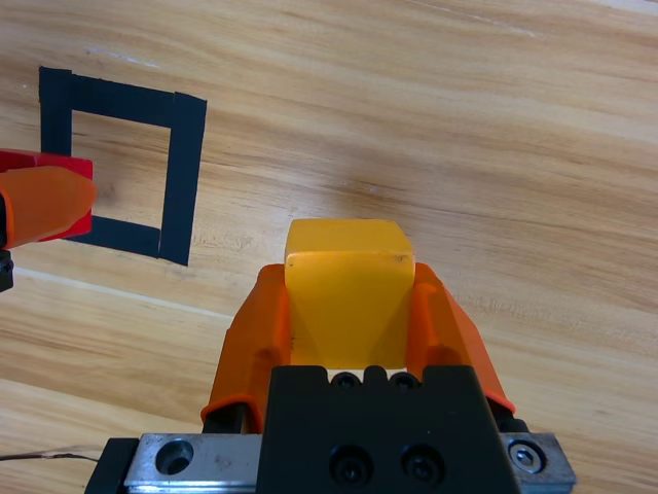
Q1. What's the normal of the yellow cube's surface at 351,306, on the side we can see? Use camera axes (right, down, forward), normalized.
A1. [-0.01, 0.33, -0.95]

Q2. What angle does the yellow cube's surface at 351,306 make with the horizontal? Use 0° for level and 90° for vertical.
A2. 6 deg

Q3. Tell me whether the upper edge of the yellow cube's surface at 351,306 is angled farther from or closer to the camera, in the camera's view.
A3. closer

